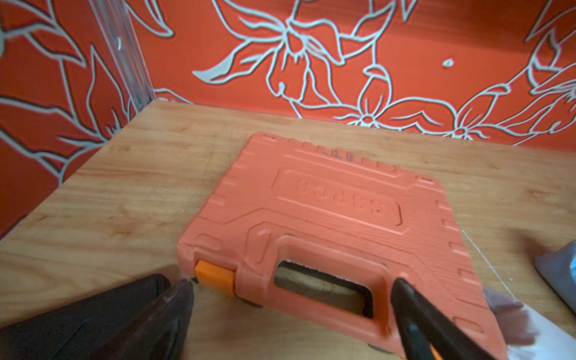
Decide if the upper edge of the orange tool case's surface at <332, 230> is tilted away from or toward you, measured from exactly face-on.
Away
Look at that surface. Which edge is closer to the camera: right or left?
Left
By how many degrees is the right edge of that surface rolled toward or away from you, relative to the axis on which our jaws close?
7 degrees away
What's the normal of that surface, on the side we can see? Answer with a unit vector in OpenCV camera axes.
x=0.11, y=-0.68, z=-0.72
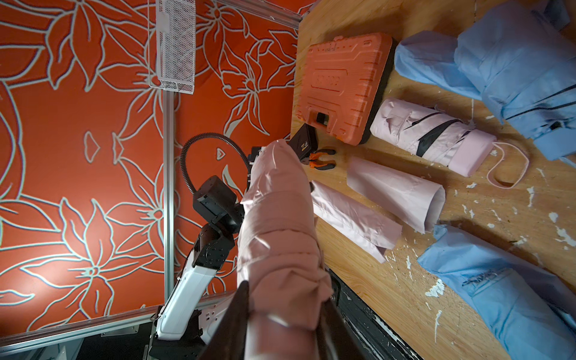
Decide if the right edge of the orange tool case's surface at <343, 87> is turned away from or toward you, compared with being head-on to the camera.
Toward
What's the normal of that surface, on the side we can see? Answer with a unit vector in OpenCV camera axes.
x=-0.89, y=0.00, z=-0.45
